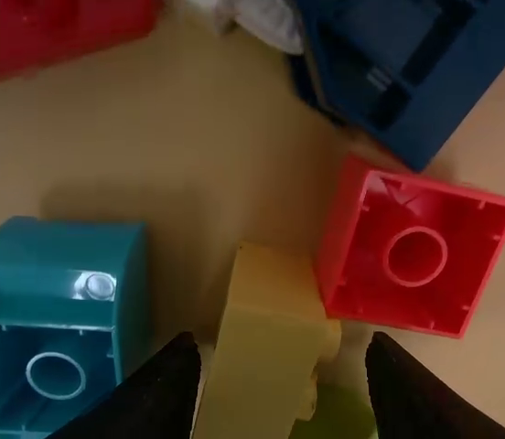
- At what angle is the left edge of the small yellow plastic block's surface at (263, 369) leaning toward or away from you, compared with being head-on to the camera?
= 0°
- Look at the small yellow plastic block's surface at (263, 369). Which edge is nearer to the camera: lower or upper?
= upper
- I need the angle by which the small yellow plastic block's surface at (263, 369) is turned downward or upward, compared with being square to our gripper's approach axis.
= 9° up
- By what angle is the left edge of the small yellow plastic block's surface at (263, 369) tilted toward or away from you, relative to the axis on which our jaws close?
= 2° toward
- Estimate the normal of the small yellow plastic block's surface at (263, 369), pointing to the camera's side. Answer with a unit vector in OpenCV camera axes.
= [-0.03, 0.29, -0.96]
